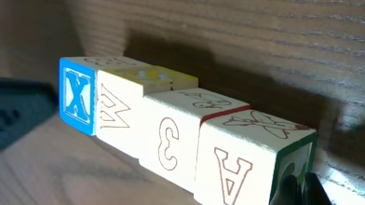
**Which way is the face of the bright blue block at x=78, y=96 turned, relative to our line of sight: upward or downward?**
Down

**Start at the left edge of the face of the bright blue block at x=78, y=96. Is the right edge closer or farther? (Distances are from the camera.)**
Closer

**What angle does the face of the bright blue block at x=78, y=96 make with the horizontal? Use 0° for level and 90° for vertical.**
2 degrees

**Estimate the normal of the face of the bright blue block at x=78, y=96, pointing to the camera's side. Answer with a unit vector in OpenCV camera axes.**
x=-0.72, y=0.13, z=-0.68

